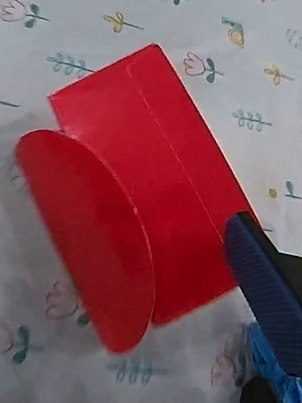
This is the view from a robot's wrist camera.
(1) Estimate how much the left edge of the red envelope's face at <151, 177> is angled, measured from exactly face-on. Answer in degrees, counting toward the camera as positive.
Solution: 0
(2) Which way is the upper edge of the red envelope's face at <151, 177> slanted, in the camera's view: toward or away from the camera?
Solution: away
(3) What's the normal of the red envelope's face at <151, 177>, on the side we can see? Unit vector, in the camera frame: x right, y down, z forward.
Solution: (0.00, -0.10, -1.00)
